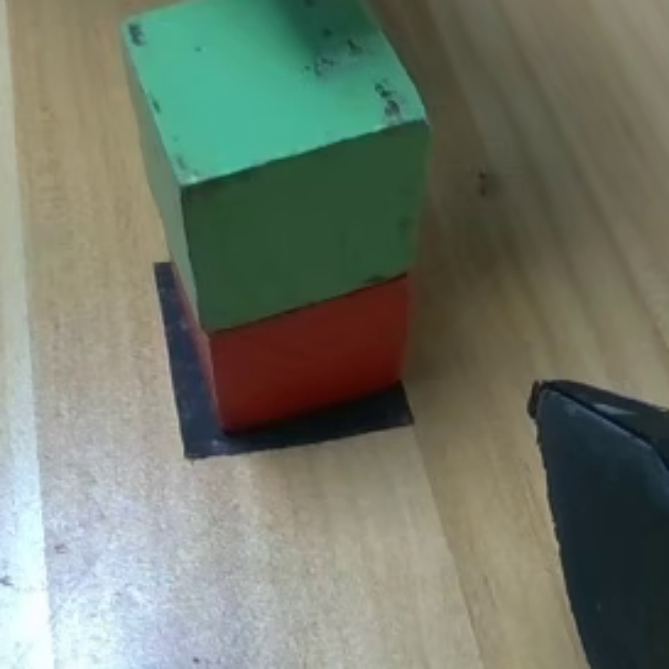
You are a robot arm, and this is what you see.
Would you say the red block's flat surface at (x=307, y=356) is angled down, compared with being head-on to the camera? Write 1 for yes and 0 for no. 1
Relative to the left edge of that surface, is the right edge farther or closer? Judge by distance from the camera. Farther
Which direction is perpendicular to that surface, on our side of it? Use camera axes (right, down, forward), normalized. (0.35, 0.76, -0.55)
